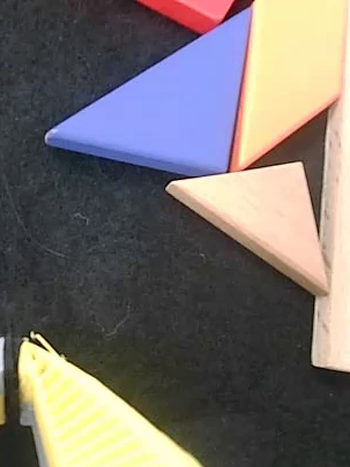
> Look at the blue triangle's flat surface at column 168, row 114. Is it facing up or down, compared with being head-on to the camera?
Up
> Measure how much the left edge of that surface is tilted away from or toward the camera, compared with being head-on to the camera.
16° toward
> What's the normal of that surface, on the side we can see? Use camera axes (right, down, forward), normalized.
x=0.28, y=-0.18, z=-0.94
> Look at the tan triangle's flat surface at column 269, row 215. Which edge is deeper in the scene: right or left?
Right
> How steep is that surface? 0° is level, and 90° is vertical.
3°
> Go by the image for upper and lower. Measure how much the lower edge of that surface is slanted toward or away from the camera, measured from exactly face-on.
12° toward
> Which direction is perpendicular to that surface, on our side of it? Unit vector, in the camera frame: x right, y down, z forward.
x=0.23, y=-0.16, z=-0.96
